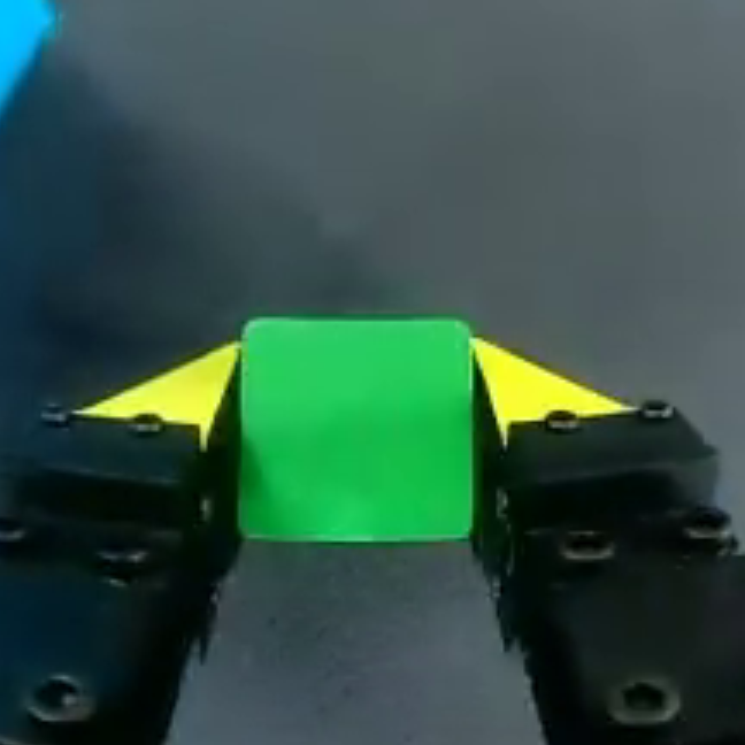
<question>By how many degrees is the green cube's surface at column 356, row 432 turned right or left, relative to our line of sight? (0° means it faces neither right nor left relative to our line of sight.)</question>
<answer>3° right.</answer>
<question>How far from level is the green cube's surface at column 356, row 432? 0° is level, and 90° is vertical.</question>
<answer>4°.</answer>
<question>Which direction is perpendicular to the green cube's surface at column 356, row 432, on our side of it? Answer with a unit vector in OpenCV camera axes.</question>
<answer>(0.07, -0.10, -0.99)</answer>
